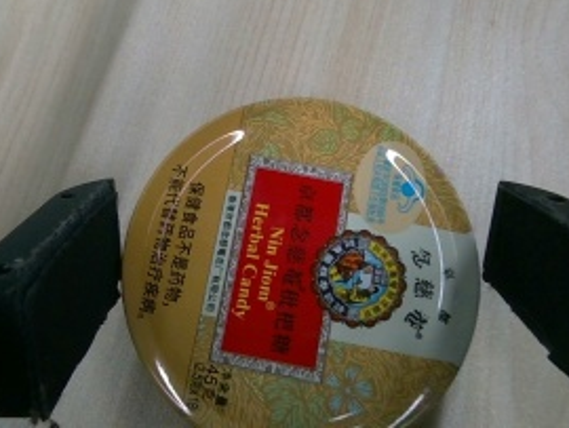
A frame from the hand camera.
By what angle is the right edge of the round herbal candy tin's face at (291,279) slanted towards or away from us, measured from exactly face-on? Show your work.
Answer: Normal (right, down, forward): (0.05, -0.13, -0.99)
Result: away by 4 degrees
